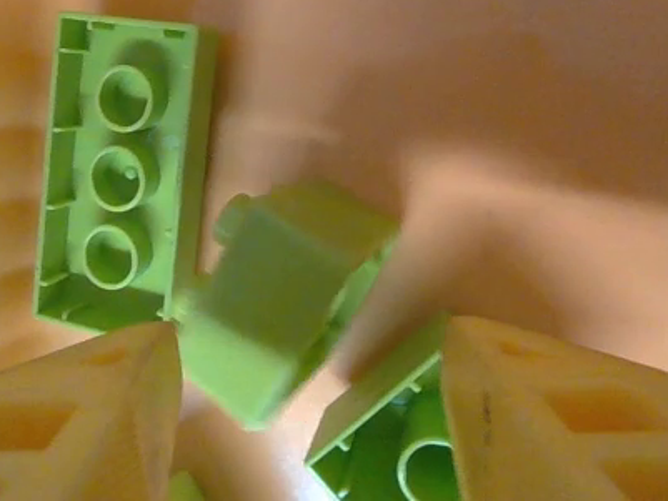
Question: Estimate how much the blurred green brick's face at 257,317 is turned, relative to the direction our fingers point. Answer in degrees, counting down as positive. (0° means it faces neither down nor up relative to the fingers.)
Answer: -33

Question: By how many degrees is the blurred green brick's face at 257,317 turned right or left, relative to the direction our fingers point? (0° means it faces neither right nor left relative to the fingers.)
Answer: Left by 19°.

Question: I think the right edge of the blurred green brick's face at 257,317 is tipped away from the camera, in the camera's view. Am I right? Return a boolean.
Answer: False

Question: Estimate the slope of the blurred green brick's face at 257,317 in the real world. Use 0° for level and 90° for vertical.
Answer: 11°.

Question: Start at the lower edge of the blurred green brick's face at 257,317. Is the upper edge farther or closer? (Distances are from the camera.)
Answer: Closer.

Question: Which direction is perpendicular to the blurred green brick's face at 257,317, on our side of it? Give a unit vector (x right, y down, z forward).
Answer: [-0.24, 0.09, -0.97]

